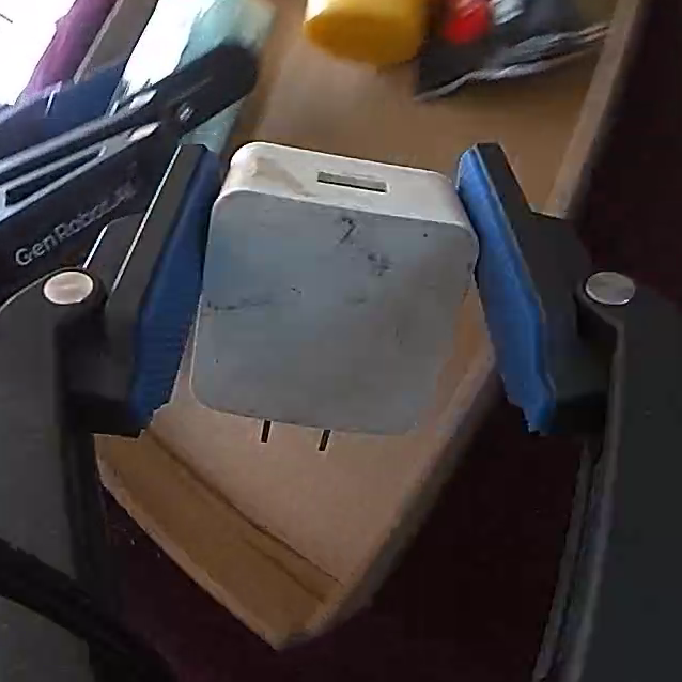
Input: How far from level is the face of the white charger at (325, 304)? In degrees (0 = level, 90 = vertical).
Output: 41 degrees
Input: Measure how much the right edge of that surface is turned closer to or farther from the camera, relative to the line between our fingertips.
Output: Closer by 6 degrees
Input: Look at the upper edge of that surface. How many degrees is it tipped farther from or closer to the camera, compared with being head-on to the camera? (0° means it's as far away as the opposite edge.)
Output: Closer by 25 degrees
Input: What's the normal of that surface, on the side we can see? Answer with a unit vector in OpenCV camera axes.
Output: [-0.09, 0.47, -0.88]
